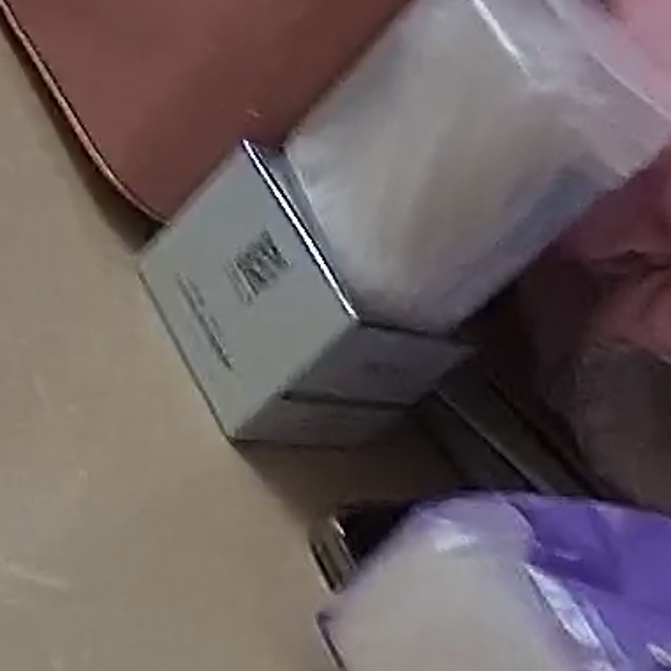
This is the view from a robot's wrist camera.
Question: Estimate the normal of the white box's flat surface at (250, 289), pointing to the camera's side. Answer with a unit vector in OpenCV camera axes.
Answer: [-0.58, -0.11, -0.81]

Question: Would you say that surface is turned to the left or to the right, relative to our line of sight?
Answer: left

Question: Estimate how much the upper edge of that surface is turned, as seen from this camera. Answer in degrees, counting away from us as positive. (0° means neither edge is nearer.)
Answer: 10

